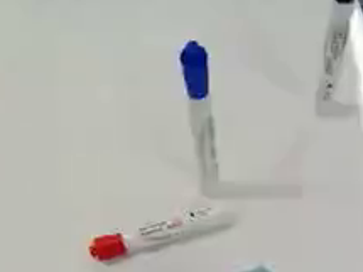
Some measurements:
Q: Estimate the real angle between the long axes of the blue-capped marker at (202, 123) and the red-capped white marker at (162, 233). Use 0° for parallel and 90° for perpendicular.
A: 90 degrees.
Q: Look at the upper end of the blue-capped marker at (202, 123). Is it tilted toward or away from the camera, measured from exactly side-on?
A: Toward.
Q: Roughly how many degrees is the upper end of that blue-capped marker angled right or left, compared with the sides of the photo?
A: 7 degrees left.
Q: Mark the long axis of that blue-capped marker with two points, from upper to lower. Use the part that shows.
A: (191, 41) and (211, 193)
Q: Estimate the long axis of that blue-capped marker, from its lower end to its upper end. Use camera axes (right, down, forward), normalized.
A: x=-0.13, y=-0.71, z=-0.69
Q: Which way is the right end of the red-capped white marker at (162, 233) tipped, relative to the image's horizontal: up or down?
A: Up.
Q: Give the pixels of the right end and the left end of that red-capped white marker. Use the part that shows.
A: (232, 211) and (91, 254)
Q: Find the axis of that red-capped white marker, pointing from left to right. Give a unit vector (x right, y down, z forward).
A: x=0.96, y=-0.27, z=0.09
